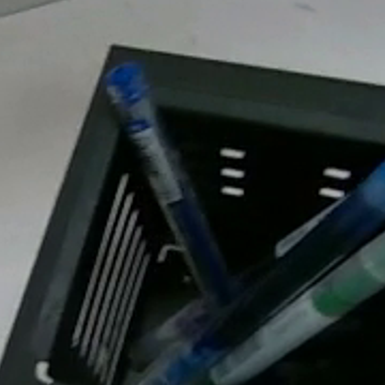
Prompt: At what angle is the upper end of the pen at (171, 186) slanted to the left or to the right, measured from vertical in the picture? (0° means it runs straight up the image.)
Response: Left by 24°.

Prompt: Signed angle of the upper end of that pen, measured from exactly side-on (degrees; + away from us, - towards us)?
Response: -36

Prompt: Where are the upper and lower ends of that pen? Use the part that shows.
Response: (117, 66) and (224, 304)

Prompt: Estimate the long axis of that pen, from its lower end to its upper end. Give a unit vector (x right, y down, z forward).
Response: (-0.33, -0.74, -0.58)

